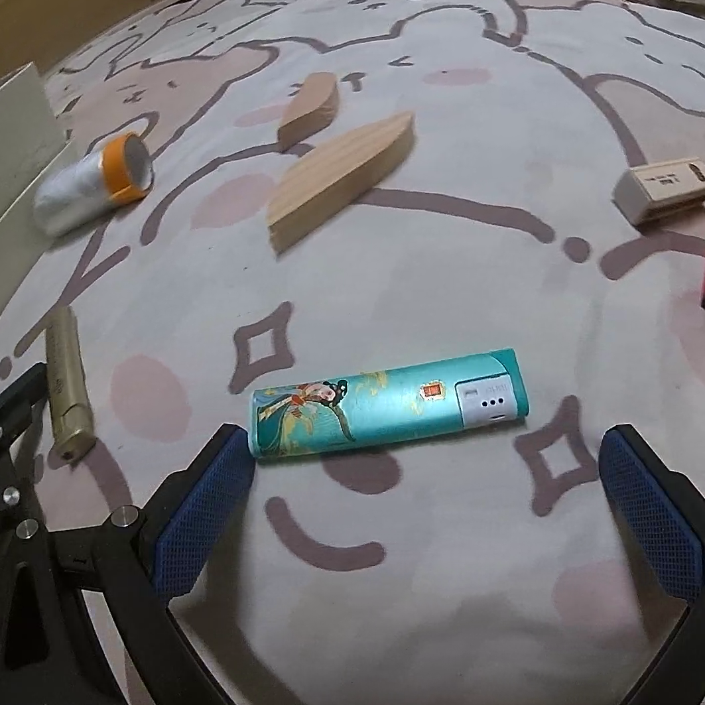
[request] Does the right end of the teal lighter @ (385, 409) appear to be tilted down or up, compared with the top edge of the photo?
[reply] Up
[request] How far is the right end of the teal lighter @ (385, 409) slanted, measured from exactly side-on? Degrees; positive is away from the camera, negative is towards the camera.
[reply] -6
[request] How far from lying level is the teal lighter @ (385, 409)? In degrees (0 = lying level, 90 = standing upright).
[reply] 0°
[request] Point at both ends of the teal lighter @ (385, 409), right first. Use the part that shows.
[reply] (523, 380) and (246, 430)
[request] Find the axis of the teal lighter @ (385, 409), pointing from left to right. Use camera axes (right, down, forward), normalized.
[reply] x=0.97, y=-0.18, z=-0.14
